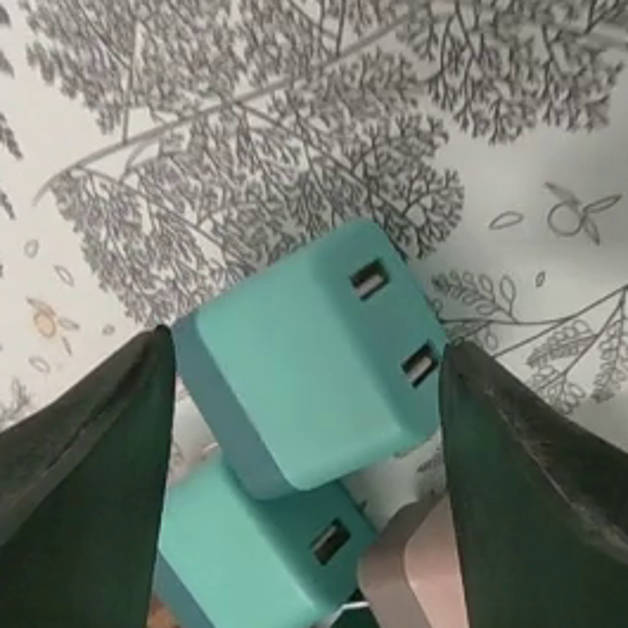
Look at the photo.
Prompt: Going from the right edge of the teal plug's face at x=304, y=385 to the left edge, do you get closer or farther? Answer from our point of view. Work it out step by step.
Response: Normal (right, down, forward): (-0.51, 0.34, -0.79)
Result: farther

